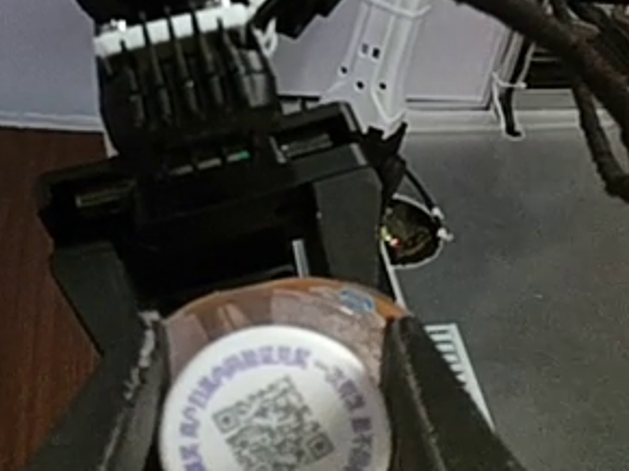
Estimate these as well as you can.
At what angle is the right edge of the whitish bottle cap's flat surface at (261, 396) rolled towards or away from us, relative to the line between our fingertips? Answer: towards by 2°
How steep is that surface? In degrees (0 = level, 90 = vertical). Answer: 31°
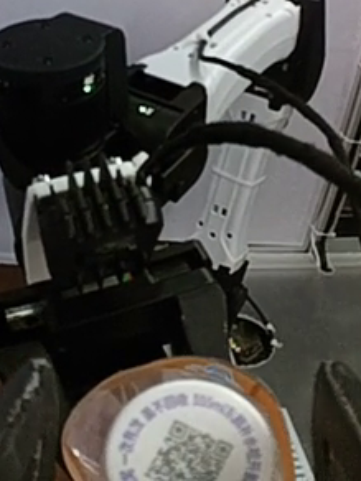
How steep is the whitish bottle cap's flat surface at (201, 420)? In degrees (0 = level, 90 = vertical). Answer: 20°
